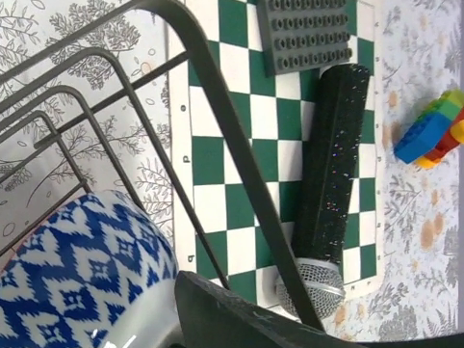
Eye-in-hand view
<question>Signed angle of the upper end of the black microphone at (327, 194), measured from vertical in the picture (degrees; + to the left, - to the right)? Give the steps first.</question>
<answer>Ends: upper (344, 64); lower (311, 315)
Result: -8</answer>
